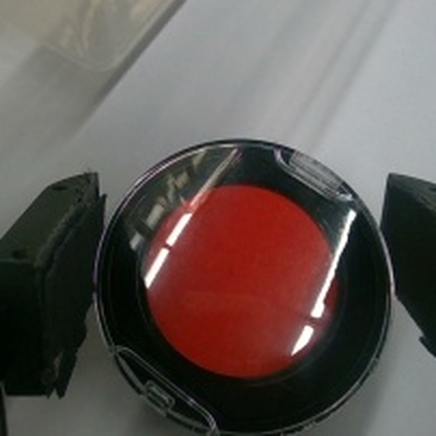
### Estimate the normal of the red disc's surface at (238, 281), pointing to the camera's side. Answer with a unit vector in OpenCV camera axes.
x=0.04, y=-0.31, z=-0.95

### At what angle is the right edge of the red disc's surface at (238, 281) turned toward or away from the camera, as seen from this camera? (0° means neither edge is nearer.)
away by 4°

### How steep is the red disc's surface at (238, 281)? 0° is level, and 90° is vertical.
2°

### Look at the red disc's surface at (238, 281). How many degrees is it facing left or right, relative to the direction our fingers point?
0°

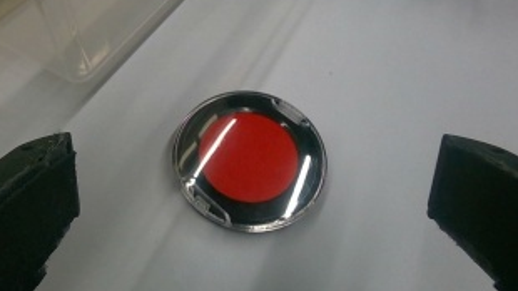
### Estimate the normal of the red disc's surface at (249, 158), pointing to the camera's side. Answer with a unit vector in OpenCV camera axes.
x=0.16, y=-0.47, z=-0.87

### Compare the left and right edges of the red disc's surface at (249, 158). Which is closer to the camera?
left

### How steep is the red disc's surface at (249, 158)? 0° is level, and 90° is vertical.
2°

